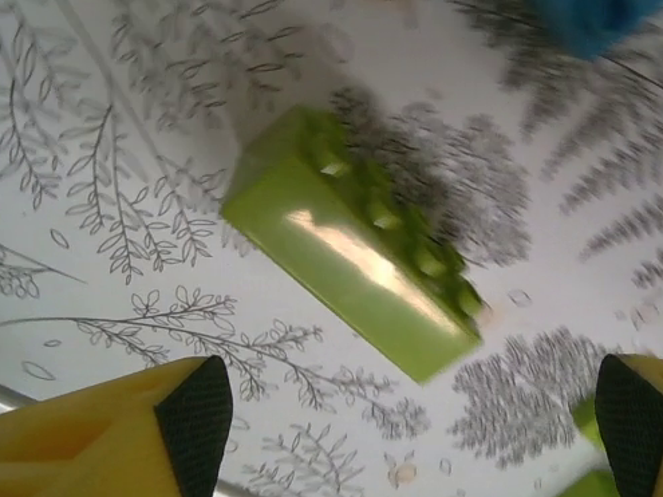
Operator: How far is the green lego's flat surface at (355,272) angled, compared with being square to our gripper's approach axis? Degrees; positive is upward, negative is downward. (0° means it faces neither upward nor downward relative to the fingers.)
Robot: 0
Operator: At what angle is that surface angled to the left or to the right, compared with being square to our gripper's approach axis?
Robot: right by 9 deg
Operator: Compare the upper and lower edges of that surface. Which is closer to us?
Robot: upper
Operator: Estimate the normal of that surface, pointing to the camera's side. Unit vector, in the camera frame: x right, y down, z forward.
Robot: x=0.04, y=0.53, z=-0.85
